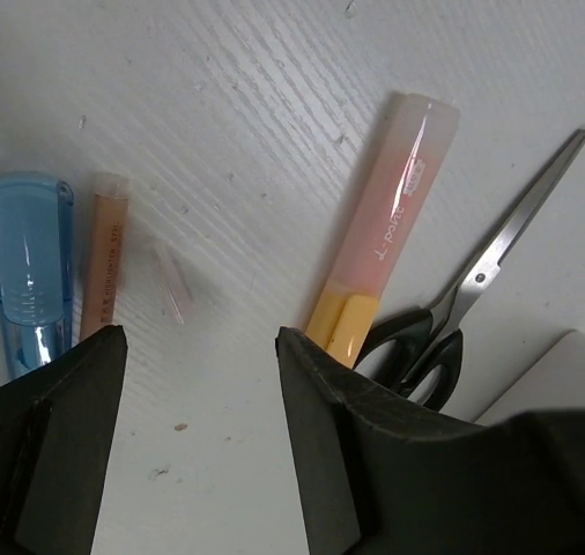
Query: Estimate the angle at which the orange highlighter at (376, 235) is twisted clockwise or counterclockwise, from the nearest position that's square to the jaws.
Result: 23 degrees clockwise
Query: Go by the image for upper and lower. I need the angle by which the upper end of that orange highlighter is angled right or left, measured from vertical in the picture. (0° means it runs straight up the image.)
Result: 24 degrees right
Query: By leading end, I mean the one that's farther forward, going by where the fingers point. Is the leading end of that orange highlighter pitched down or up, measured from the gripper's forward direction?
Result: Up
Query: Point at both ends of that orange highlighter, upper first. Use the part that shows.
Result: (435, 99) and (323, 356)
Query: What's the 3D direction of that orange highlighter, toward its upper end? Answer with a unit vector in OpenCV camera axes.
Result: x=0.36, y=-0.91, z=-0.20
